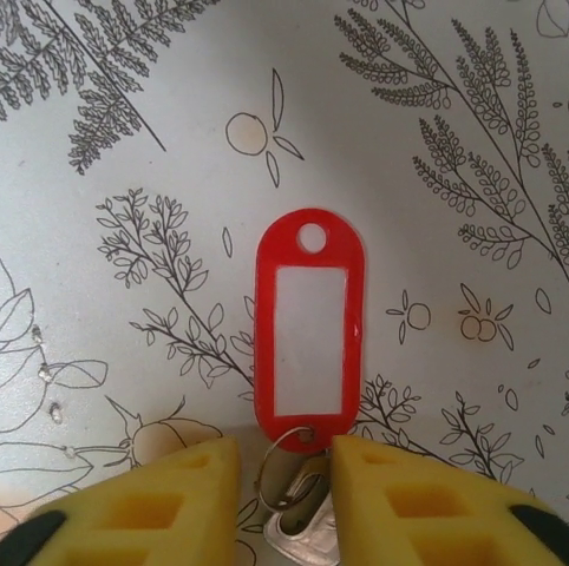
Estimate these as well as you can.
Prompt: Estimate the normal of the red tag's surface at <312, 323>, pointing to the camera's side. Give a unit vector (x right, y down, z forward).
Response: (0.19, 0.08, -0.98)

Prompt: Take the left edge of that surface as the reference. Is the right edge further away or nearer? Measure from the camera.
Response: further away

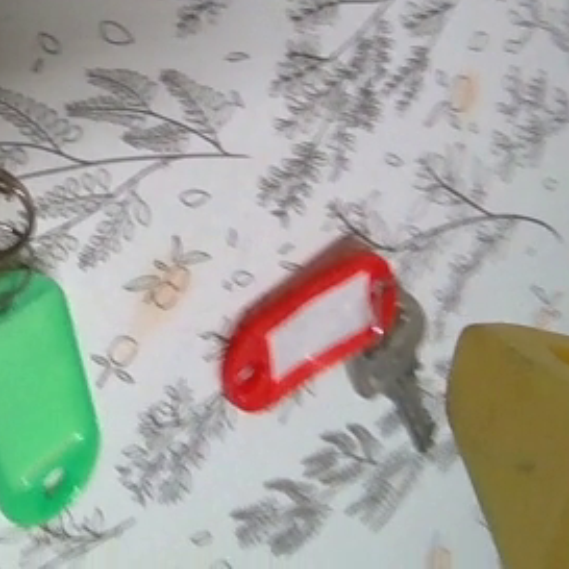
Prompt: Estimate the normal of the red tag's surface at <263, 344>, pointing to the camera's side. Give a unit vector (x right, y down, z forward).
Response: (0.73, 0.36, -0.59)

